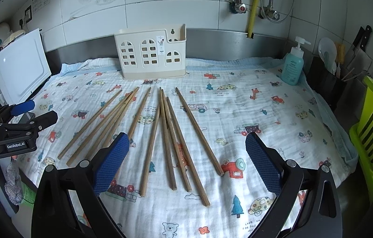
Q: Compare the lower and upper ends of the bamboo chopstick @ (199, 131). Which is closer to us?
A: Lower
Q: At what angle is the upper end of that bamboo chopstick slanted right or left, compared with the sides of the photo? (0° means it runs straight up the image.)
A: 28° left
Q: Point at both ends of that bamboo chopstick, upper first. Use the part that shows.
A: (176, 87) and (222, 175)
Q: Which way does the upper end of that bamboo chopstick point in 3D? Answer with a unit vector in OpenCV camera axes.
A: x=-0.32, y=-0.68, z=0.66
